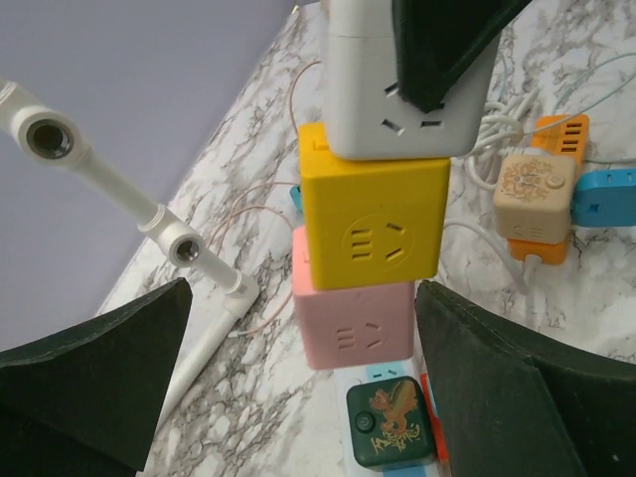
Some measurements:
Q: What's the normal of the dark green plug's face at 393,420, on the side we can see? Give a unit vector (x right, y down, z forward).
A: [-0.32, -0.54, -0.78]
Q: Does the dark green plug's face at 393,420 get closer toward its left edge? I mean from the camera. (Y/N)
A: N
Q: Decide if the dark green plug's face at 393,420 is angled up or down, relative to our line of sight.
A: up
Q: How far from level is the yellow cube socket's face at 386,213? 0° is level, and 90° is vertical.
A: 73°
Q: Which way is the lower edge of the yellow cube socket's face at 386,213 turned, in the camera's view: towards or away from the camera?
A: away from the camera
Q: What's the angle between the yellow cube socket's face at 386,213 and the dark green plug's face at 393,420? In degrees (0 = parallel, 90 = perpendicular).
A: 72°
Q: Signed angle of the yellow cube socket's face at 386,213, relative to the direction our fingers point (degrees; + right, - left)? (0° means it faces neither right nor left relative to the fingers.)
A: 3
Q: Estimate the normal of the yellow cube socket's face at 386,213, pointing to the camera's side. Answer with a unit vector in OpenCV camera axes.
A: [0.05, 0.58, -0.81]
